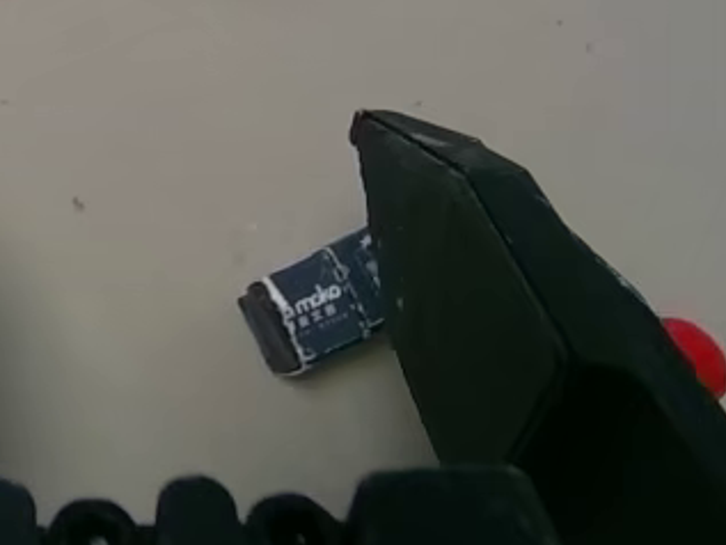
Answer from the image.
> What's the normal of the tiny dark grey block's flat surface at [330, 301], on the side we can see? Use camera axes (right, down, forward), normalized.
(0.38, -0.11, -0.92)
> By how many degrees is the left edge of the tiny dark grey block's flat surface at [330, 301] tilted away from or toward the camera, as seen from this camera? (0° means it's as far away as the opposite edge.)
Toward by 21 degrees.
